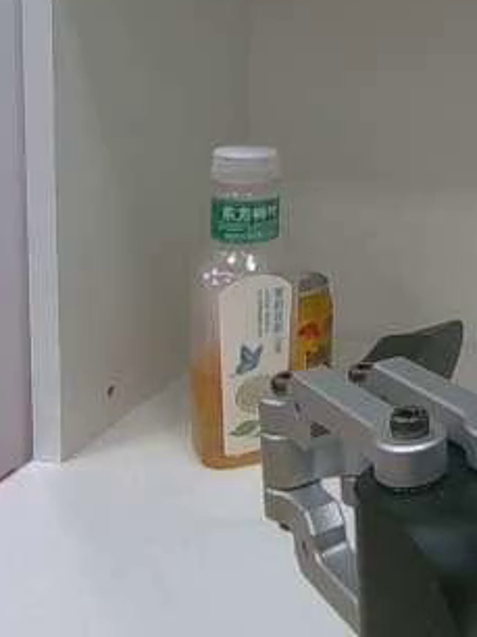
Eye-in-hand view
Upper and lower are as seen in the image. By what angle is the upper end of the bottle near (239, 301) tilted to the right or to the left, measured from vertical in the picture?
to the right by 4°
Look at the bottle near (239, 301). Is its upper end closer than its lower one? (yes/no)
yes
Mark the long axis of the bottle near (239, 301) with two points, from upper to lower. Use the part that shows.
(251, 147) and (227, 466)
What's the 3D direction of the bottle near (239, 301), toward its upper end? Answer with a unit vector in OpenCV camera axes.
[0.03, -0.97, -0.23]
